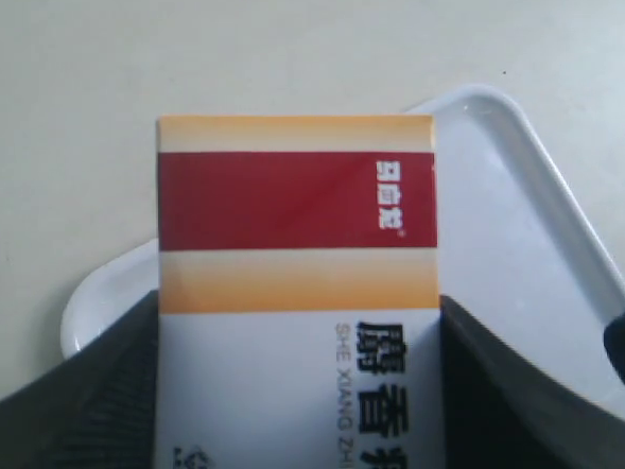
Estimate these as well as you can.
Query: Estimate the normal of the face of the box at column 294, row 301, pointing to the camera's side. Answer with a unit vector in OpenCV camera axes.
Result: x=0.09, y=-0.03, z=-0.99
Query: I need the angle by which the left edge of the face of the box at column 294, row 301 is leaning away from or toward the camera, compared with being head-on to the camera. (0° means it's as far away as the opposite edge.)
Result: 3° toward the camera
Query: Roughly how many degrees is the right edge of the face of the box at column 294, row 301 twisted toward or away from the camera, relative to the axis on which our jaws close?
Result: 4° away from the camera
